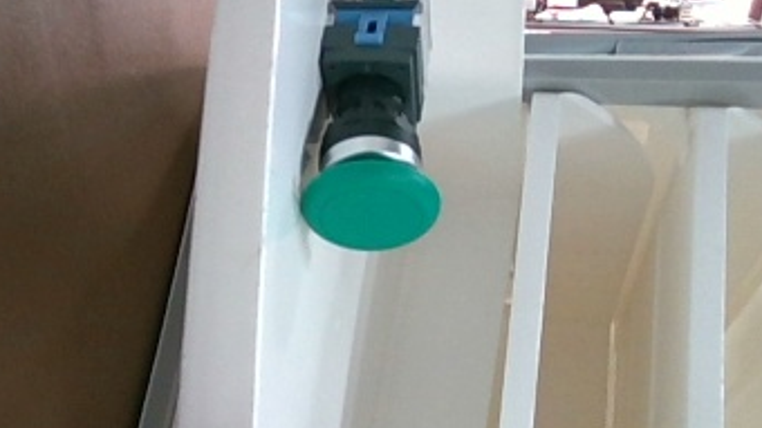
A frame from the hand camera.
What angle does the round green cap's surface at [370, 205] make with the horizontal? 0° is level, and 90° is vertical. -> 79 degrees
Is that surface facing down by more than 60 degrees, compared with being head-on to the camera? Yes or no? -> No
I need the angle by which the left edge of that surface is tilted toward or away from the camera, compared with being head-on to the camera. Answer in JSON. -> {"direction": "none", "degrees": 0}
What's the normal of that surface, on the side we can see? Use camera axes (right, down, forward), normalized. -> [0.01, 0.73, -0.69]
